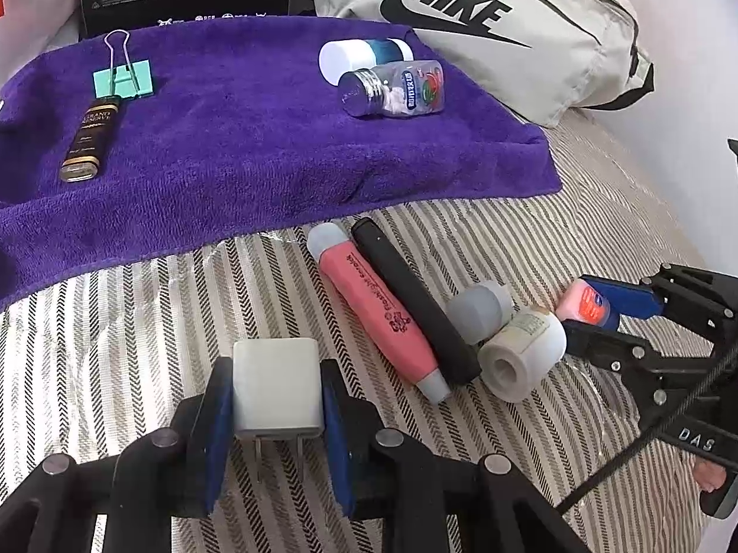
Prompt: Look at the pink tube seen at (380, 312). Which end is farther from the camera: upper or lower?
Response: The upper end.

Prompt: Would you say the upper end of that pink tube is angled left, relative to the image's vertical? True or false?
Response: True.

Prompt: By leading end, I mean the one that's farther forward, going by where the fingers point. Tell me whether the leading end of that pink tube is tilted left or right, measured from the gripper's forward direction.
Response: Left.

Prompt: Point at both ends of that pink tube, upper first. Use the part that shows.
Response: (315, 225) and (441, 401)

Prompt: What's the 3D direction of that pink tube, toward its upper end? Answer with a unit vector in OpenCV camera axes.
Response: x=-0.57, y=-0.75, z=0.32

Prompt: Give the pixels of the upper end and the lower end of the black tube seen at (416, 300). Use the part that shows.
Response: (356, 222) and (471, 381)

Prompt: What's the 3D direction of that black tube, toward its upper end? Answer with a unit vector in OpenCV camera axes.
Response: x=-0.56, y=-0.77, z=0.30

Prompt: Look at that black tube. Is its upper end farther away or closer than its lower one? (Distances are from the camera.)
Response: Farther away.

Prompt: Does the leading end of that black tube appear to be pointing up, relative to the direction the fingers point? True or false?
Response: True.

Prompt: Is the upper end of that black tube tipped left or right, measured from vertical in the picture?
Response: Left.

